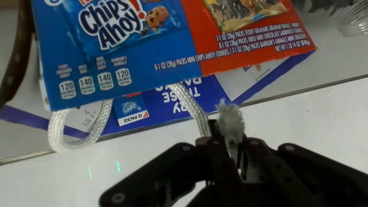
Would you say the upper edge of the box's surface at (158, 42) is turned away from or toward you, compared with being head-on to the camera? away
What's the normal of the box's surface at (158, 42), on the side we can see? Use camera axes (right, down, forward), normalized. (0.15, -0.20, -0.97)
